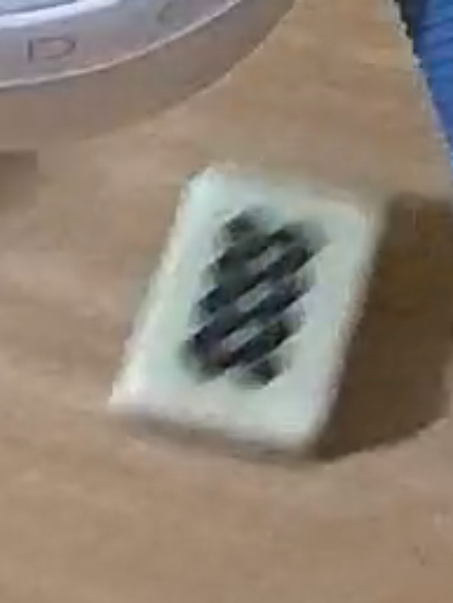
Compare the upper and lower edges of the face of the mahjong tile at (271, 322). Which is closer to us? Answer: lower
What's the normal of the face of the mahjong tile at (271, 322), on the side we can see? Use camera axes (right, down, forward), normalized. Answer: (-0.02, -0.30, -0.95)
